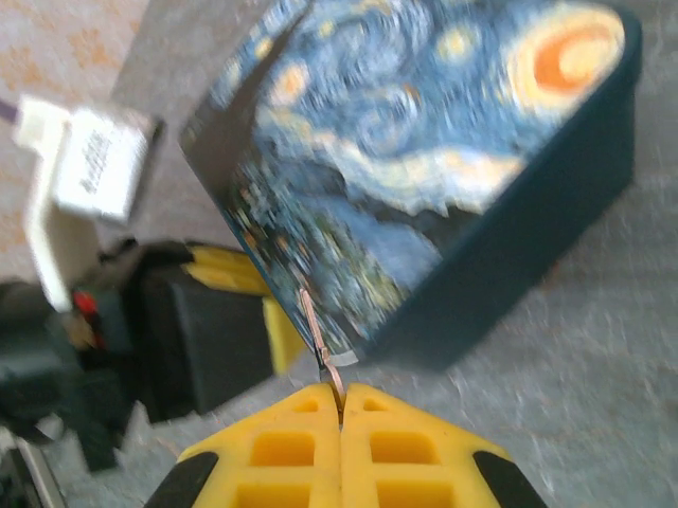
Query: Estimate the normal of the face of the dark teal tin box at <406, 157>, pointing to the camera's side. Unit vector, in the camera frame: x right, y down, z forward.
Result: x=-0.59, y=-0.27, z=-0.77
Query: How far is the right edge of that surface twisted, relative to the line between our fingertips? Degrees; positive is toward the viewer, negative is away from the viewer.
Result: 35
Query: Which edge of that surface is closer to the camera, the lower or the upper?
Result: The lower edge.
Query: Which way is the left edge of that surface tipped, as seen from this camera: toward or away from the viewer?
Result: Away from the viewer.
